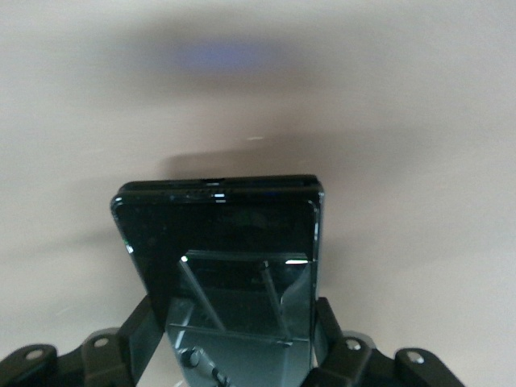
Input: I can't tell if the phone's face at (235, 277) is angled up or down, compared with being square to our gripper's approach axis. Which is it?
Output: Down.
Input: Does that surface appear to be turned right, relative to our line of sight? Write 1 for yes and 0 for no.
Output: 0
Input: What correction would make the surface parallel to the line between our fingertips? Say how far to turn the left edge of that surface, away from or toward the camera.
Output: Turn it 5° toward the camera.
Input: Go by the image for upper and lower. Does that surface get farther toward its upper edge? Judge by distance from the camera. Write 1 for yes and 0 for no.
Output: 0
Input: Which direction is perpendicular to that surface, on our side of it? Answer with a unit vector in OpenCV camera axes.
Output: x=-0.07, y=0.48, z=-0.88
